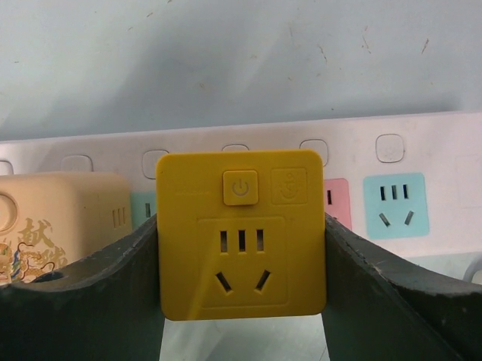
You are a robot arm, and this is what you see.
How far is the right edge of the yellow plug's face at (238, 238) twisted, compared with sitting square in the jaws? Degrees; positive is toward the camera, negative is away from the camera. -1
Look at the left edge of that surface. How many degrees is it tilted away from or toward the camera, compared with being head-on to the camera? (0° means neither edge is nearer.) 0 deg
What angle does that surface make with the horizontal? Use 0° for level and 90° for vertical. 4 deg
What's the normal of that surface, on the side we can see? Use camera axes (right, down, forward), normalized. x=0.01, y=0.03, z=-1.00
